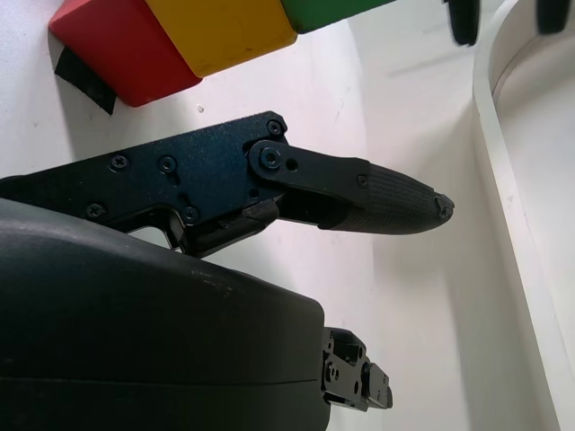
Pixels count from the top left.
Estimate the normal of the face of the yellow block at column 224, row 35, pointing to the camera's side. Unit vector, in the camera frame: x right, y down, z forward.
x=-0.11, y=0.80, z=-0.59
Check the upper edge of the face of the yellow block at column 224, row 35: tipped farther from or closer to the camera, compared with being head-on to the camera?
Closer.
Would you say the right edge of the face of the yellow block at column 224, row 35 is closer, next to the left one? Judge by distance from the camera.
Yes.
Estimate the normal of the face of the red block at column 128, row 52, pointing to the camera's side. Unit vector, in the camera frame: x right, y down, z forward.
x=-0.10, y=0.82, z=-0.57
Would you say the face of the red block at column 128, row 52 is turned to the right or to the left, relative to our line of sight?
Left.
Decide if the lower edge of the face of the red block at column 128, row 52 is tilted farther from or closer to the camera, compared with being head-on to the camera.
Farther.
